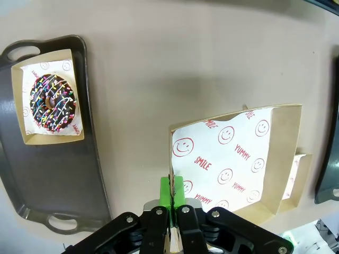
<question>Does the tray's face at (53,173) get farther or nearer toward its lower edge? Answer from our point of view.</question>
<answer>farther</answer>
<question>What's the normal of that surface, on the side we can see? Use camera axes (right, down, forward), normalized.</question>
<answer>[0.02, 0.29, -0.96]</answer>
